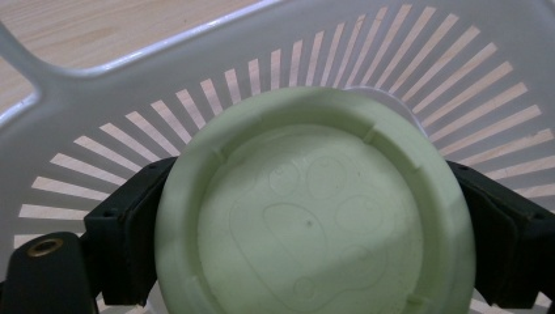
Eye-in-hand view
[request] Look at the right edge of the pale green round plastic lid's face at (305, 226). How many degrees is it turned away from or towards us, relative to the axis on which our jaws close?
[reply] 1 degree towards
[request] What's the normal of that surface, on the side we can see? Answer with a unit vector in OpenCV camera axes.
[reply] (-0.02, -0.29, -0.96)
